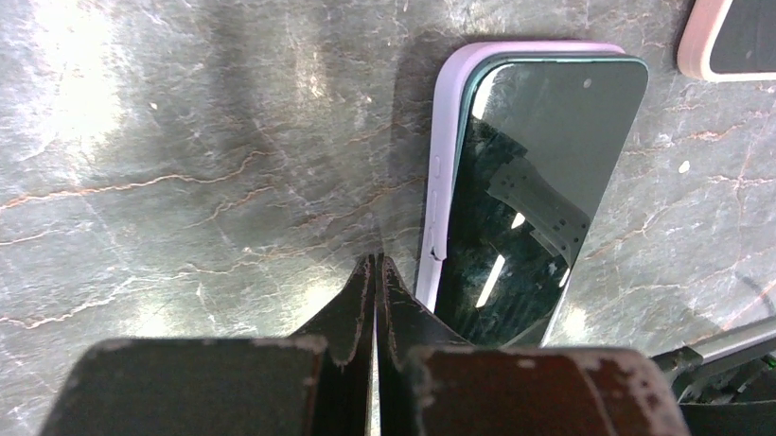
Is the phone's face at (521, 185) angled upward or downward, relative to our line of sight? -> Downward.
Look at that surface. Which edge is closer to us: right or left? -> The left edge.
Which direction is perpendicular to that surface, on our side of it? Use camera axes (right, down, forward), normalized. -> (0.40, 0.49, -0.77)
